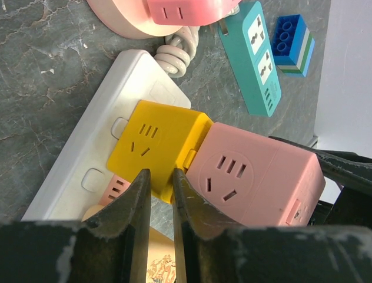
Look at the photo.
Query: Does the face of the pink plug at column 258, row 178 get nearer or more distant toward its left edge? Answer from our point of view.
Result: more distant
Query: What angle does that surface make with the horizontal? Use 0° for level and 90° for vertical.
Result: 83 degrees
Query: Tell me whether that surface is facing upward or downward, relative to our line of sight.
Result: upward
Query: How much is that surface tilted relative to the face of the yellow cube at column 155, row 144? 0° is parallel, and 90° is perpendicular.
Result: 5 degrees
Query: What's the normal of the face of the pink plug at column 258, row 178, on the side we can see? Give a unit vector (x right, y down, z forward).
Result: (-0.41, -0.36, -0.84)
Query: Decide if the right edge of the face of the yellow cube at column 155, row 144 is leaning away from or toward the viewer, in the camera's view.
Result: toward the viewer
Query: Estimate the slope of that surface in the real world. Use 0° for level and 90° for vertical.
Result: 88 degrees
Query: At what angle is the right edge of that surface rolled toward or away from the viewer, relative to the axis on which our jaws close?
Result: toward the viewer by 33 degrees
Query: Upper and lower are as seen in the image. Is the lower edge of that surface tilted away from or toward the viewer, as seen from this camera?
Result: toward the viewer
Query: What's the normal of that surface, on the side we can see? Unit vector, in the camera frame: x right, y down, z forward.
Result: (-0.48, -0.38, -0.79)
